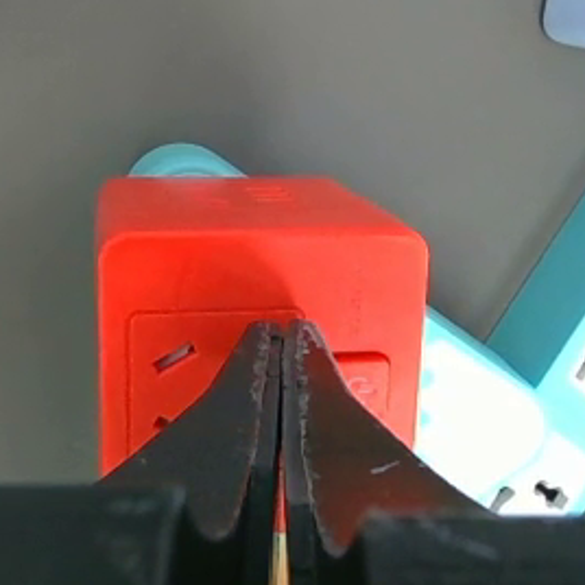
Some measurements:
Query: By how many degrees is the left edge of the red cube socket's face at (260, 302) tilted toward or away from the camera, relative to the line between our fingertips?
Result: 13° toward the camera
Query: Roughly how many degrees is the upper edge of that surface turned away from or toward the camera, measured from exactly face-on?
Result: 15° toward the camera
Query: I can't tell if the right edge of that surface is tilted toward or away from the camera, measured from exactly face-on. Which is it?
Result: away from the camera
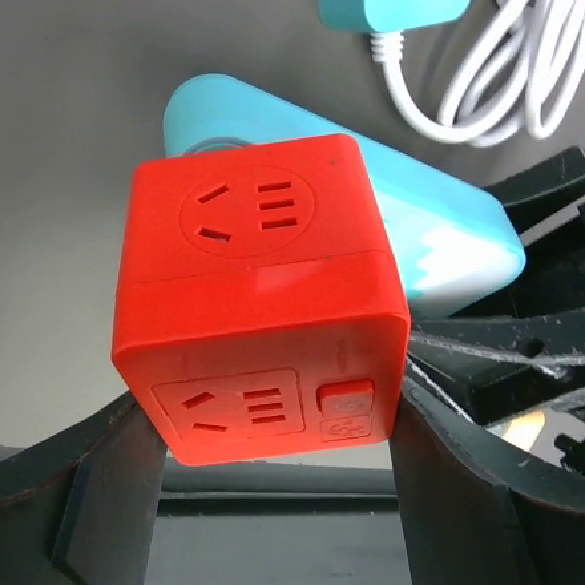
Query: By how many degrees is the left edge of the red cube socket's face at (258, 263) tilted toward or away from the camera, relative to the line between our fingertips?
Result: 3° away from the camera
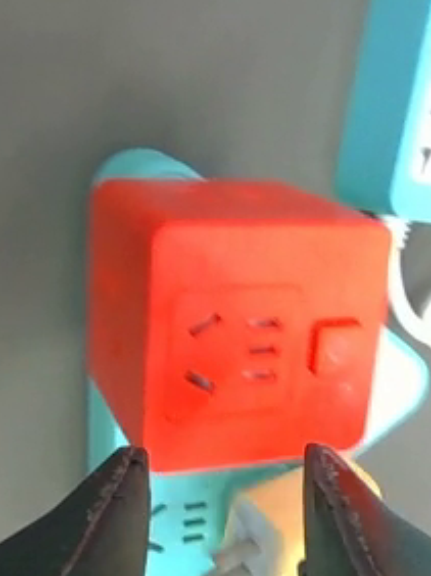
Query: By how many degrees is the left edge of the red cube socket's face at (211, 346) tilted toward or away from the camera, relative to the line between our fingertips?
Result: 20° toward the camera
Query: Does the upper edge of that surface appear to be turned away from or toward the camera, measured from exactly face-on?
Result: toward the camera
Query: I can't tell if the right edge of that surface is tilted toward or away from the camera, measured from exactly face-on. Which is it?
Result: away from the camera
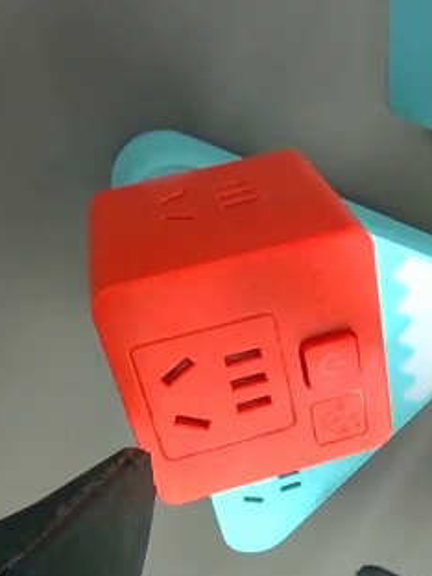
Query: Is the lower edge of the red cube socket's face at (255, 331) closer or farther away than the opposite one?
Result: farther away
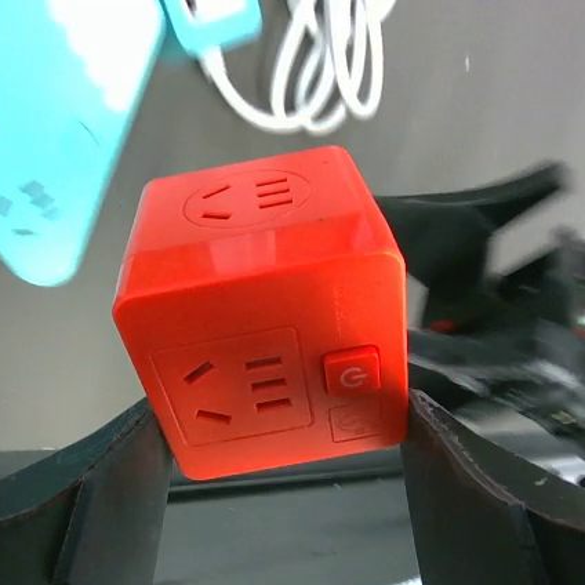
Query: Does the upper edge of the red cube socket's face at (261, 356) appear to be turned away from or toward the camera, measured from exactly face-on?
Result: toward the camera
